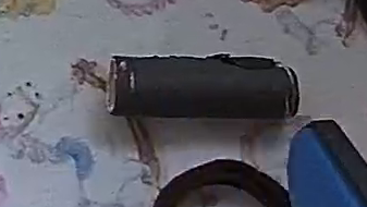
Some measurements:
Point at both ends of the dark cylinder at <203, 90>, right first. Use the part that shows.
<299, 89> and <107, 89>
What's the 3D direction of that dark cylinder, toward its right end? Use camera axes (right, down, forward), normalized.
(0.98, 0.01, 0.20)
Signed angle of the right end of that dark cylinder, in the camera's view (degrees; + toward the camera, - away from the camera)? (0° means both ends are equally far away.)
-14
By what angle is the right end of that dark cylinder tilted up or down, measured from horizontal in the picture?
0 degrees.
